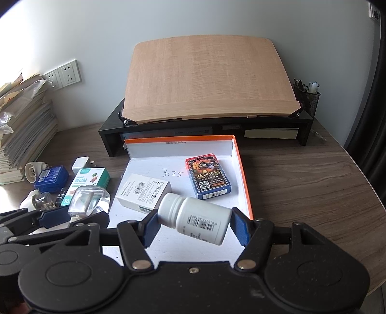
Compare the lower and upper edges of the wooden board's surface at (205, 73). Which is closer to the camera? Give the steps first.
Normal (right, down, forward): (-0.05, -0.26, -0.96)
Result: lower
